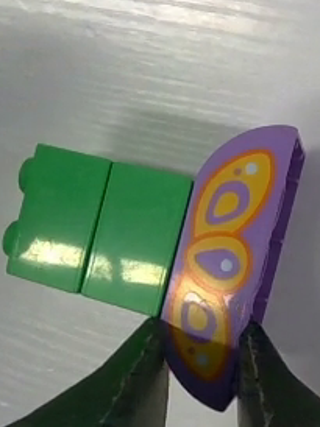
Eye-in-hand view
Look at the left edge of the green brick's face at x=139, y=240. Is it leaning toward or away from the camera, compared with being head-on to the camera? away from the camera
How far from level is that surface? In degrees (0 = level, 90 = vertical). 8°
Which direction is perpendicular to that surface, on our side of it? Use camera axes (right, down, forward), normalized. x=-0.28, y=0.03, z=-0.96
